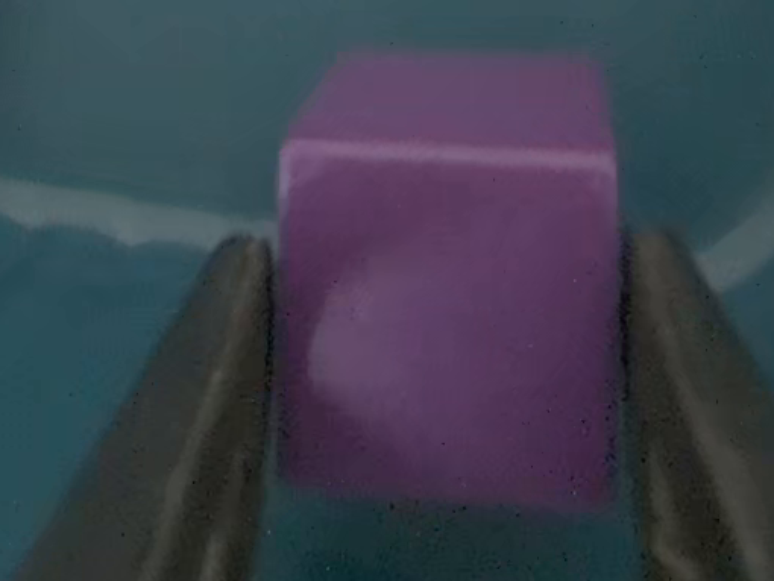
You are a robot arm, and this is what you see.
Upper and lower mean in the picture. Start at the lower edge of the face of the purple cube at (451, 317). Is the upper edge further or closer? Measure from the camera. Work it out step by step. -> Normal (right, down, forward): x=-0.14, y=0.35, z=-0.93
Result: closer
